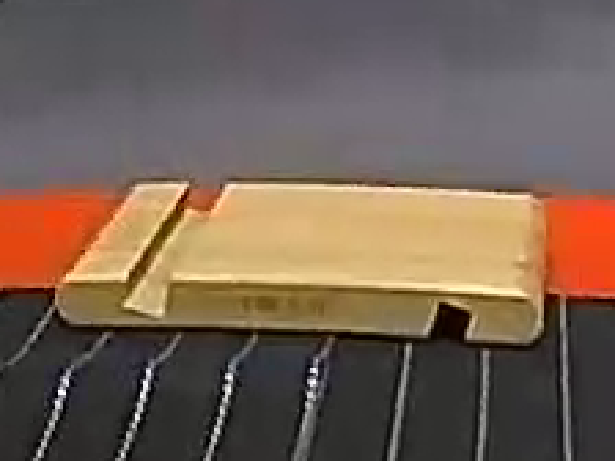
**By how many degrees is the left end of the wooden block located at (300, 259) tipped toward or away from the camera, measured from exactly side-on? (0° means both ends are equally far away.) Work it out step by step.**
Ends: left (55, 261); right (544, 270)
Axis, right to left (right, down, forward): [-0.99, 0.01, 0.17]
Result: 10 degrees away from the camera

